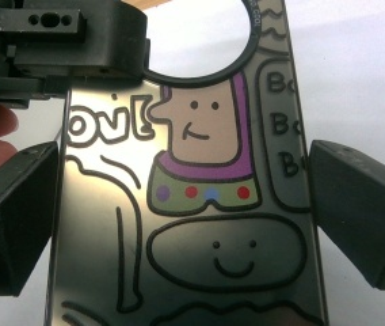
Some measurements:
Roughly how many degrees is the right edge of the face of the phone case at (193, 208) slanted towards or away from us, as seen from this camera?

3° away

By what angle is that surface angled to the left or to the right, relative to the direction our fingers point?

4° left

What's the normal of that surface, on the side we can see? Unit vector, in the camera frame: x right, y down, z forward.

(0.04, -0.20, -0.98)

